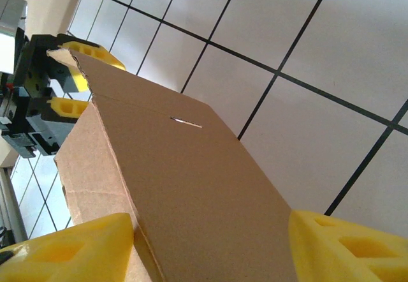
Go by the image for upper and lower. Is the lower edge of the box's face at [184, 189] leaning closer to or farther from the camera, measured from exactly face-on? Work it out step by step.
Normal (right, down, forward): x=0.61, y=-0.69, z=-0.38
Result: closer to the camera
